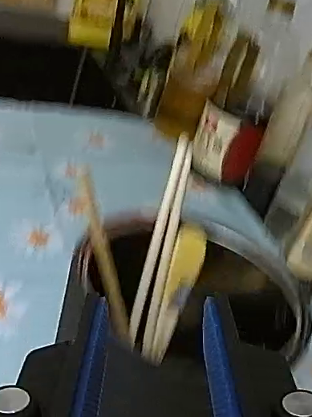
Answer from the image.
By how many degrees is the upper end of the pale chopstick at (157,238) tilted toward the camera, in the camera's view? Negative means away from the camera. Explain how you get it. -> Ends: upper (184,134); lower (129,343)
Axis, lower to upper (right, down, forward): (0.25, -0.97, -0.01)
Result: 4
